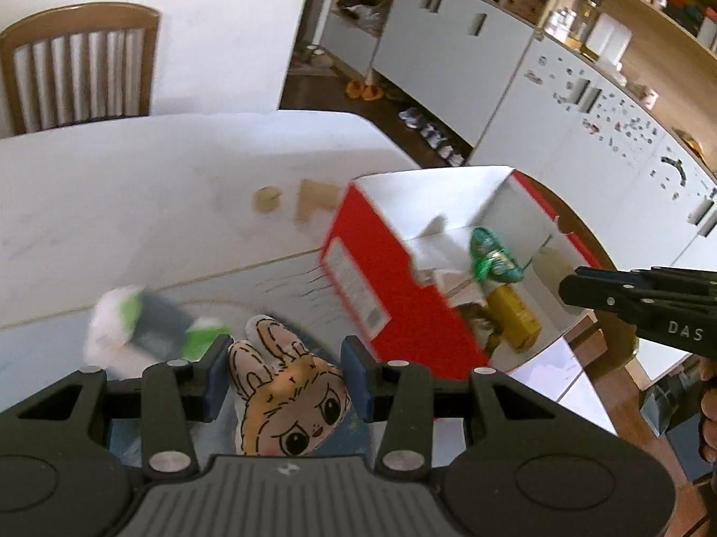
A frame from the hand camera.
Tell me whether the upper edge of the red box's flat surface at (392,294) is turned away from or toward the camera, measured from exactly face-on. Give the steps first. Normal (right, down, forward): [-0.79, 0.19, -0.58]
Result: toward the camera
